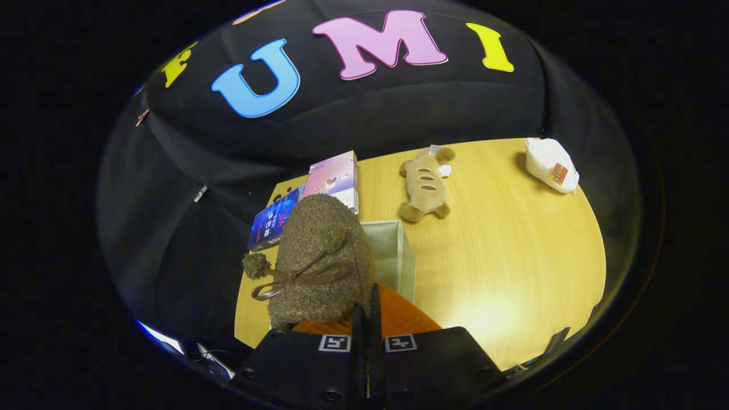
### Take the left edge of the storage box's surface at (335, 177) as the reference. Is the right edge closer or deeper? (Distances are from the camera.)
closer

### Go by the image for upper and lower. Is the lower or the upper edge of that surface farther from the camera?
upper

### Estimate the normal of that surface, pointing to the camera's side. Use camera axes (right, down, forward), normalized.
(-0.38, -0.54, -0.75)

